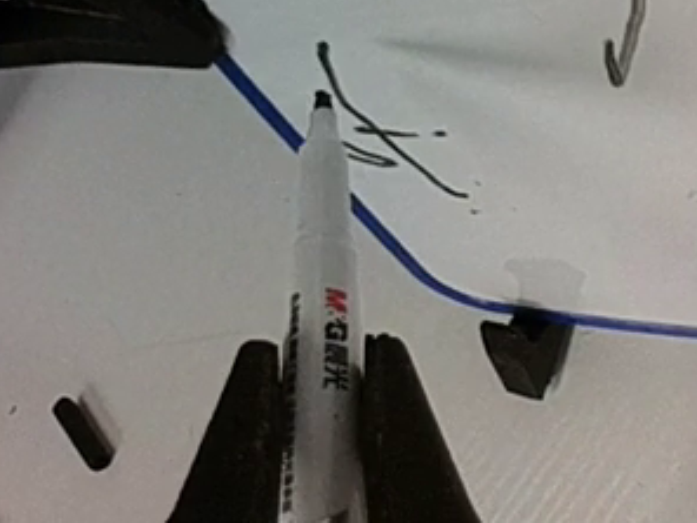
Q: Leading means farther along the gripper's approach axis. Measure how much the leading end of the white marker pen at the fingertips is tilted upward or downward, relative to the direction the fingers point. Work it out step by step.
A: Ends: upper <326, 93>; lower <321, 522>
Axis, lower to upper (right, down, forward): (-0.01, -0.76, 0.64)
Fingers: (-0.03, -0.74, 0.68)
Result: up by 2 degrees
